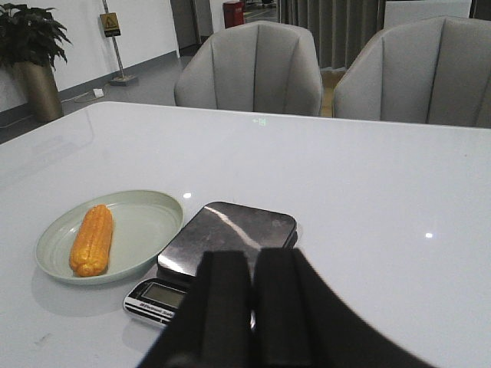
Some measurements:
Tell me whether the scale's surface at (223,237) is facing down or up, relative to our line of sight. up
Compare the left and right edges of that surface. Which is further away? the left edge
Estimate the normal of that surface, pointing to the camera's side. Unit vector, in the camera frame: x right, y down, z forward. [-0.08, -0.85, -0.51]
